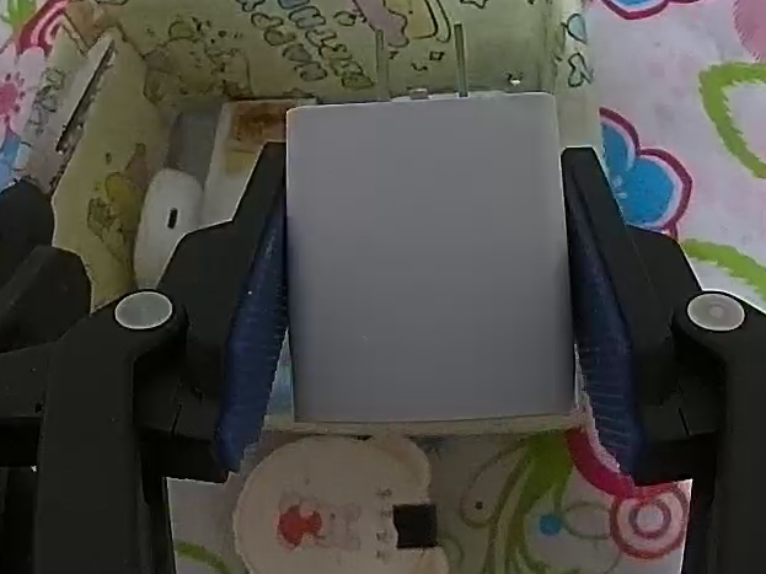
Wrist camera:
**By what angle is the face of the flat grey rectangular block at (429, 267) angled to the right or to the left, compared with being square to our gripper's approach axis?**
left by 9 degrees

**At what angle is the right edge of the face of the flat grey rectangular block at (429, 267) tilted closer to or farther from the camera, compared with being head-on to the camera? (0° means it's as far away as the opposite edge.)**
closer by 7 degrees

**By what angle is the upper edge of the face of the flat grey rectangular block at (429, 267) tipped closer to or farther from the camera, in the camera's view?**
farther by 3 degrees

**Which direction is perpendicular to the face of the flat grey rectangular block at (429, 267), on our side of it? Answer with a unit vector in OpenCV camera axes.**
(-0.18, -0.02, -0.98)

